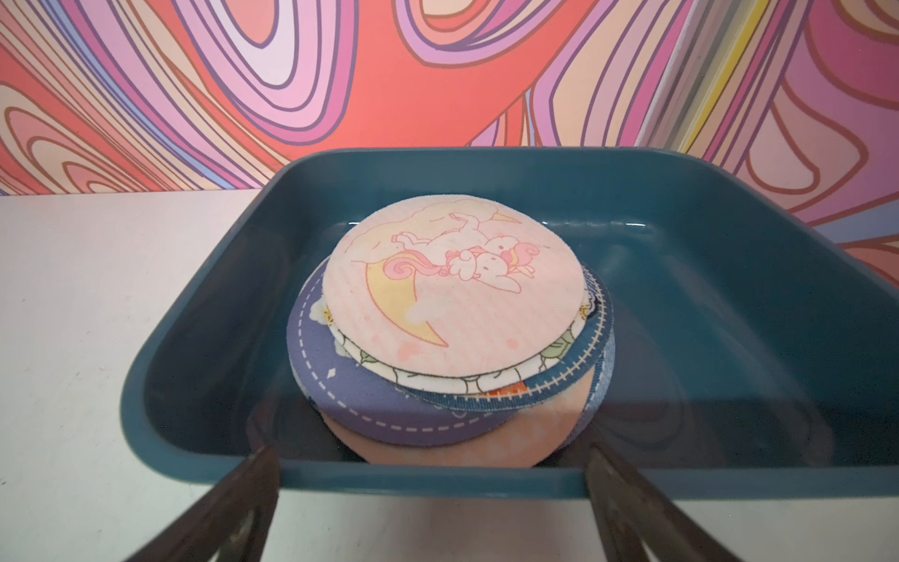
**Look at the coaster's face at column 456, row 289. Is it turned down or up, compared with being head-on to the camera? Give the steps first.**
Normal (right, down, forward): [0.00, -0.73, -0.69]
Result: up

